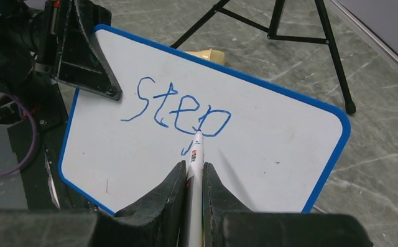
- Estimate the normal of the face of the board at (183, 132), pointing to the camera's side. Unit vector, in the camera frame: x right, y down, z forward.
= [-0.38, 0.00, -0.93]
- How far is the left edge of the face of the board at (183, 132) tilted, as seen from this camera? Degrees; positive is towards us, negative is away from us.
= -26
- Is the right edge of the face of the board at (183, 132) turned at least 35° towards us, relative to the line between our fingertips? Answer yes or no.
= no
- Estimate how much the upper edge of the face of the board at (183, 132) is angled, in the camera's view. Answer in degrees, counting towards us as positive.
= 2
